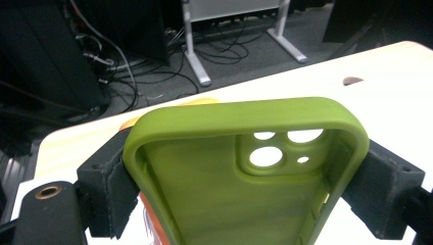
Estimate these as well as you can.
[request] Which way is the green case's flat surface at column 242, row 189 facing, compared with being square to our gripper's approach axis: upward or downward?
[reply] Down.
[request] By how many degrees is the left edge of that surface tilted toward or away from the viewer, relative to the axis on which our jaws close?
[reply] 2° toward.
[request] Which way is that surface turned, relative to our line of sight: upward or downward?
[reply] Down.
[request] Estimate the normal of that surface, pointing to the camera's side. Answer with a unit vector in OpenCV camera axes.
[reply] x=0.03, y=0.59, z=-0.81
